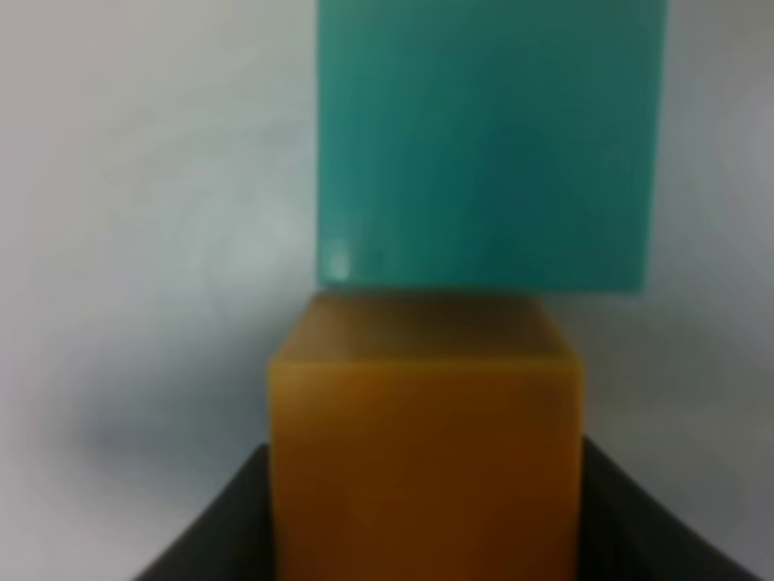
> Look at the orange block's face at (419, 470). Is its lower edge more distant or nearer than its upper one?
More distant
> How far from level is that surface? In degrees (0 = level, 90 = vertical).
6 deg
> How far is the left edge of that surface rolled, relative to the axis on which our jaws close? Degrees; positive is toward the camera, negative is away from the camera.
-1
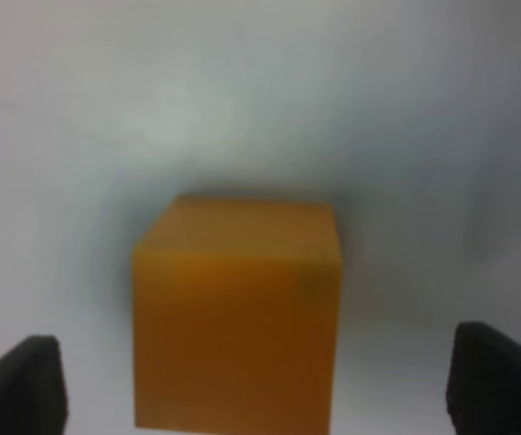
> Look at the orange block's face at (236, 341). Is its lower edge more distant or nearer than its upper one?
More distant
